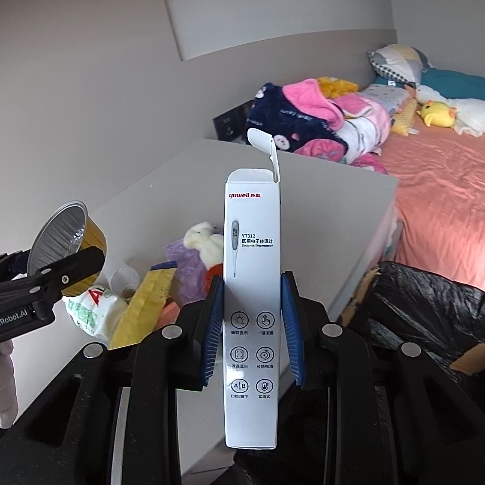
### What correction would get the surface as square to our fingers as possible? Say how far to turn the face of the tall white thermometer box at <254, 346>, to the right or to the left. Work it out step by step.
Normal (right, down, forward): [-0.02, -0.23, -0.97]
Fingers: [0.03, -0.35, 0.94]
Result: turn it to the left by 1°

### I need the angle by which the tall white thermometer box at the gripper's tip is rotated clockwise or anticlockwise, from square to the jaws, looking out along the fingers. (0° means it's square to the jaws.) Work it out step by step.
Ends: upper <252, 128>; lower <251, 449>
Axis, lower to upper (right, down, forward): [0.01, -0.98, 0.21]
Fingers: [0.03, -0.35, 0.94]
Result: 0°

